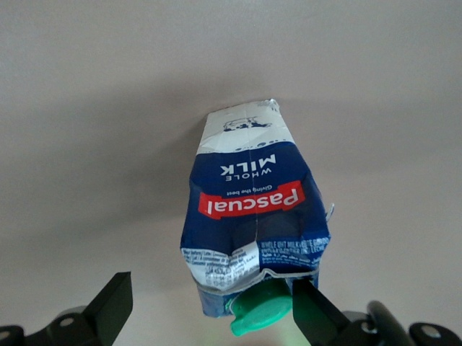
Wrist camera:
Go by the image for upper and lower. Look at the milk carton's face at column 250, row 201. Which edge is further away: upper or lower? The upper edge
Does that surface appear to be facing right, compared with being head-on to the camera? No
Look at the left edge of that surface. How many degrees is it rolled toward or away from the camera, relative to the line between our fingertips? 8° away from the camera
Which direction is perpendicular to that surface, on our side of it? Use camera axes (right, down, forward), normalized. x=-0.15, y=-0.85, z=-0.51
